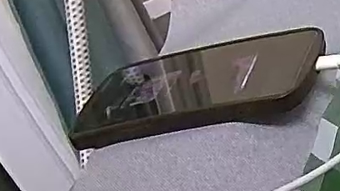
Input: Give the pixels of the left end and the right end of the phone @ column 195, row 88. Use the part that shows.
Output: column 66, row 124 and column 327, row 61
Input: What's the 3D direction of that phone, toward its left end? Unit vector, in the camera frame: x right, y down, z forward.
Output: [-0.88, 0.18, 0.45]
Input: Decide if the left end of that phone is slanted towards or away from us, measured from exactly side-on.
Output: Away
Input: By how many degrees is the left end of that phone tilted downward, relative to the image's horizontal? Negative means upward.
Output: 14
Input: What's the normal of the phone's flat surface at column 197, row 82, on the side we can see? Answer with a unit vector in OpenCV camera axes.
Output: [-0.39, -0.81, -0.44]
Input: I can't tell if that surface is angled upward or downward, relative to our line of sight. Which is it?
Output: Up
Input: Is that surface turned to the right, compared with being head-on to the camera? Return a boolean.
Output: False
